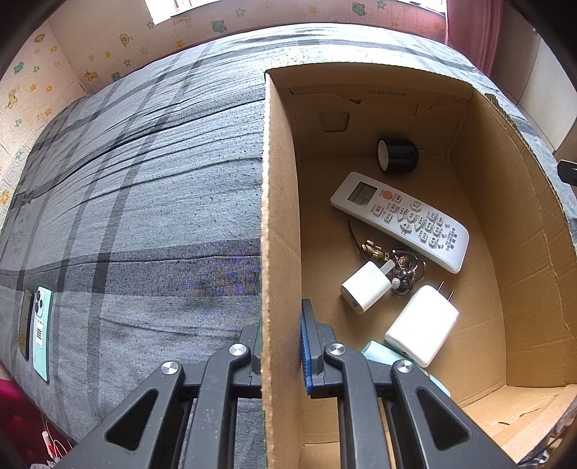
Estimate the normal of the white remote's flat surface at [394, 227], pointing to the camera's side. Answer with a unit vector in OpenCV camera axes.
x=-0.22, y=-0.50, z=-0.84
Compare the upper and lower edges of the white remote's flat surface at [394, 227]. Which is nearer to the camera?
The lower edge.
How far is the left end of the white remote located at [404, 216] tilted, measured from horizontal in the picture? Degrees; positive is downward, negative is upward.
-29
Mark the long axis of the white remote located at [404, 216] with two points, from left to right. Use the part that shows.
[336, 183] and [467, 255]
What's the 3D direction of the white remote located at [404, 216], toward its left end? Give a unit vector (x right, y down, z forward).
x=-0.75, y=-0.46, z=0.47
